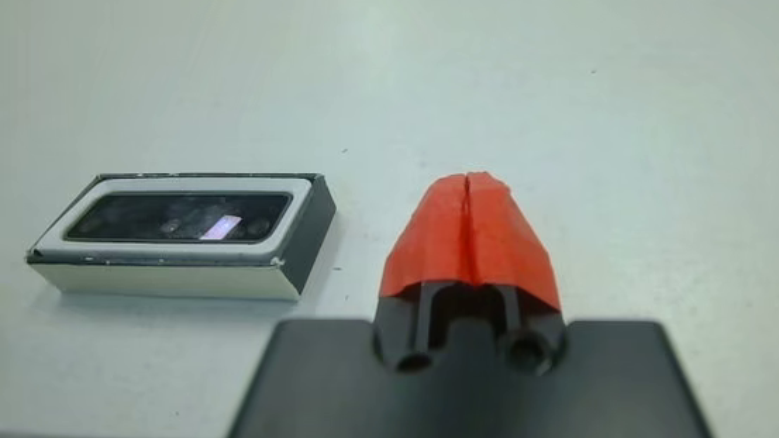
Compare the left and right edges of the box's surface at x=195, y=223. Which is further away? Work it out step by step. Normal (right, down, forward): (-0.20, -0.69, -0.70)
Result: Left
